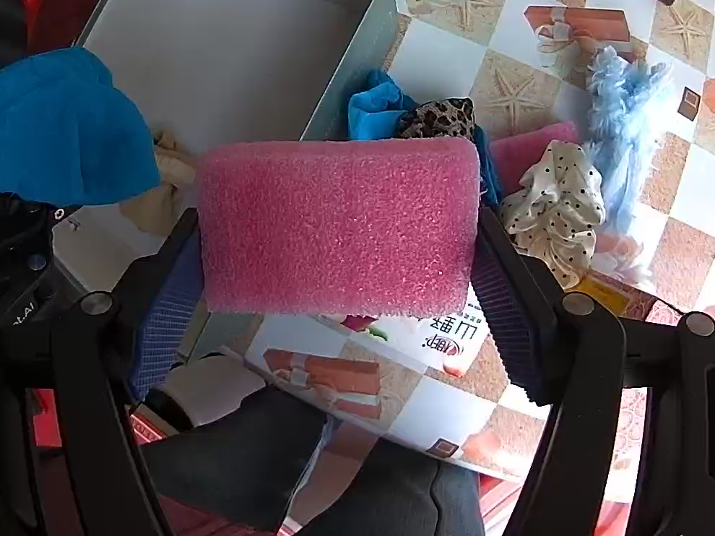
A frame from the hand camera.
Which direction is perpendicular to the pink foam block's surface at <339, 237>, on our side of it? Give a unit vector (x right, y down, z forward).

(-0.02, 0.32, -0.95)

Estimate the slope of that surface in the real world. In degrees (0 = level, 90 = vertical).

13°.

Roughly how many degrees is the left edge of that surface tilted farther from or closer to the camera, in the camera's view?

Farther by 4°.

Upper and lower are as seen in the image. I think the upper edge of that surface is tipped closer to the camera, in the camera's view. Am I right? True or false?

True.

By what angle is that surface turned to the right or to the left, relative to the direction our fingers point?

Left by 4°.

